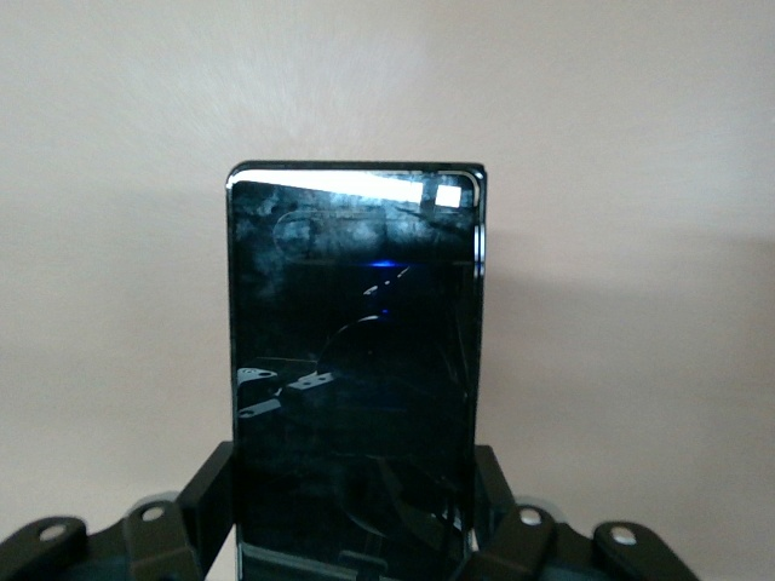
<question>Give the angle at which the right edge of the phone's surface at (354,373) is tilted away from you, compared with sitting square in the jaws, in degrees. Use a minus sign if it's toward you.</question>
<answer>-4</answer>
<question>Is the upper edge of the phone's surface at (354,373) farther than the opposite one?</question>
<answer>No</answer>
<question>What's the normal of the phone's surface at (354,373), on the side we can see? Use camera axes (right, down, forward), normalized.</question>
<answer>(-0.07, 0.10, -0.99)</answer>
